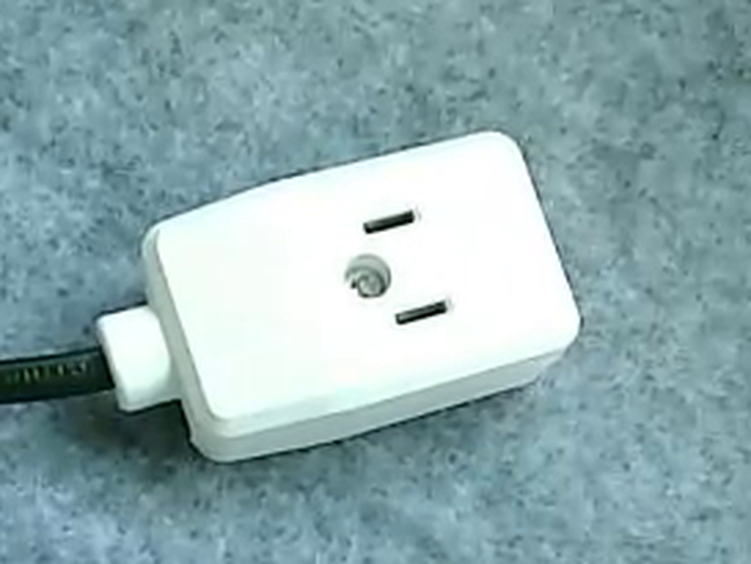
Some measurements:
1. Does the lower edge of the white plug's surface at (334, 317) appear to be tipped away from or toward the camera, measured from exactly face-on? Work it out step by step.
Normal (right, down, forward): [0.14, -0.37, -0.92]
Result: toward the camera
